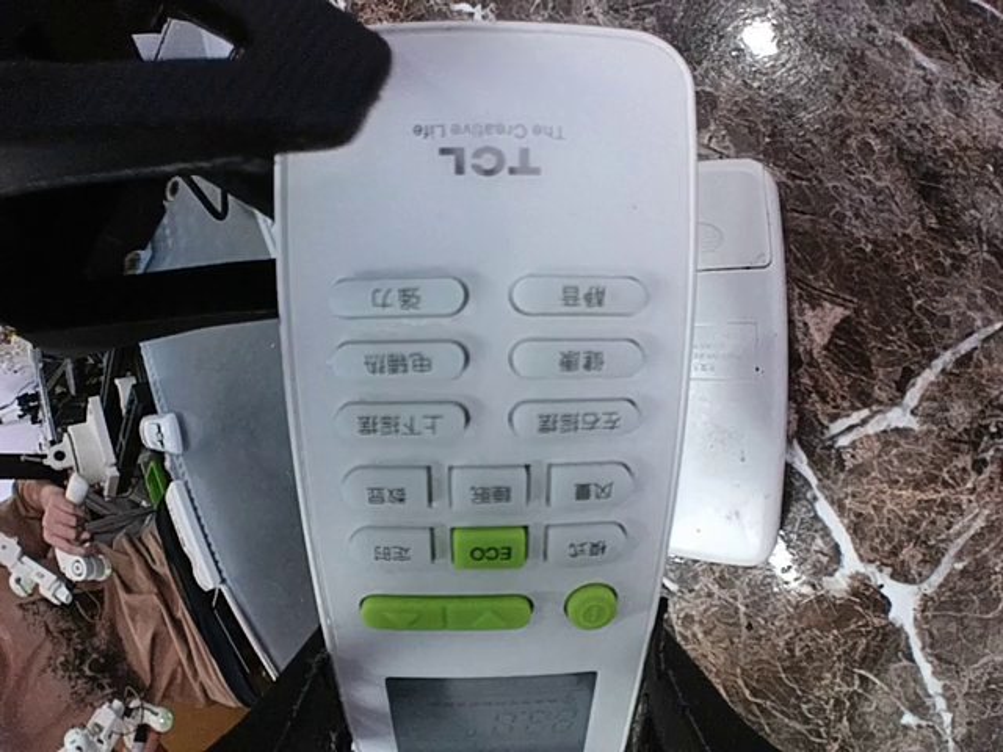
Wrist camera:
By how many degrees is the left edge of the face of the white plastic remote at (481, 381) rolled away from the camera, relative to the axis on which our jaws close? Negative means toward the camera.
-1
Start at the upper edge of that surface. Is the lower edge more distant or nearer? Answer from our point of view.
more distant
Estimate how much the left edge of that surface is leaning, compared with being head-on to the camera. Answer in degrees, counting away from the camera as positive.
-1
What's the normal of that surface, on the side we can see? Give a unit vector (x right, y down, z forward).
(0.04, 0.23, -0.97)
